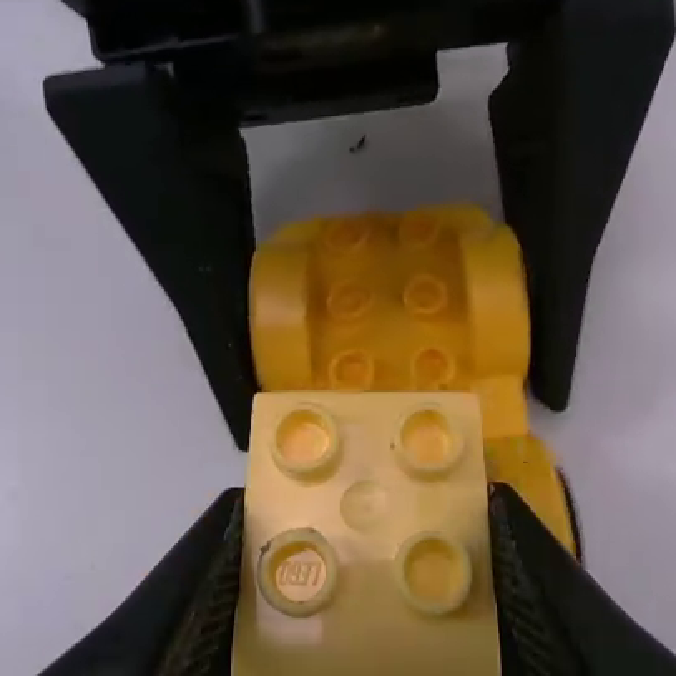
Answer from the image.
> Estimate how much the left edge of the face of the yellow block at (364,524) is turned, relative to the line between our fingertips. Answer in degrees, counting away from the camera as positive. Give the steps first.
Normal (right, down, forward): [-0.06, -0.42, -0.91]
Line between the fingertips: [1.00, -0.01, -0.05]
Result: 0
